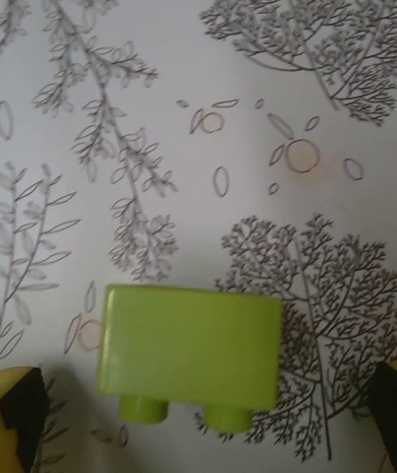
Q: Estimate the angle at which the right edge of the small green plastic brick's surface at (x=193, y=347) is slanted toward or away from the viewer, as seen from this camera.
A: toward by 4 degrees
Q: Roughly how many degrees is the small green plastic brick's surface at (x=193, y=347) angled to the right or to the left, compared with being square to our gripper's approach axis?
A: left by 3 degrees
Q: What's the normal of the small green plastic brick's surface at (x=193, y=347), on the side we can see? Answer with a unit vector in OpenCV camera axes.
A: (-0.06, -0.12, -0.99)
